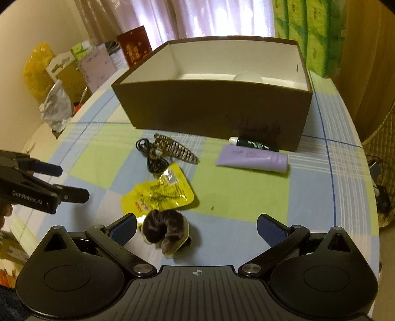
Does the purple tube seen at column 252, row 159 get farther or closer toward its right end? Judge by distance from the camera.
Closer
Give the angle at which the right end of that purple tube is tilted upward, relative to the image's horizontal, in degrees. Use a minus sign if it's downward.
-9
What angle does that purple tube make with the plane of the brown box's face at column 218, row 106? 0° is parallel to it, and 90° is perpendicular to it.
5 degrees
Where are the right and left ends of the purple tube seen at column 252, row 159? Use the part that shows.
column 287, row 164 and column 217, row 154
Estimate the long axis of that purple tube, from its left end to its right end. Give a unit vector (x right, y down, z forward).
x=0.82, y=0.13, z=-0.55
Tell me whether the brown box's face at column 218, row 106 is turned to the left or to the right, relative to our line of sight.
To the left
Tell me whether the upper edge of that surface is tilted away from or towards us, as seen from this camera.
Towards us
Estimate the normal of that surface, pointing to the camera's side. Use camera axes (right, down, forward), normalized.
x=-0.35, y=0.79, z=-0.51
